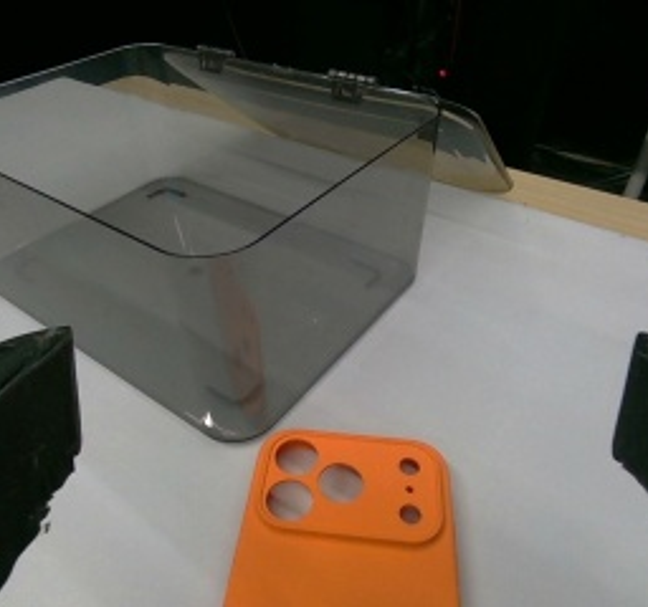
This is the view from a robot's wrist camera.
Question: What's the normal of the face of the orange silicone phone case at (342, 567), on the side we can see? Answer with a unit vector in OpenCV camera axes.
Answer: (-0.02, -0.75, -0.66)

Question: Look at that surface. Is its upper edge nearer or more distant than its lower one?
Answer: More distant

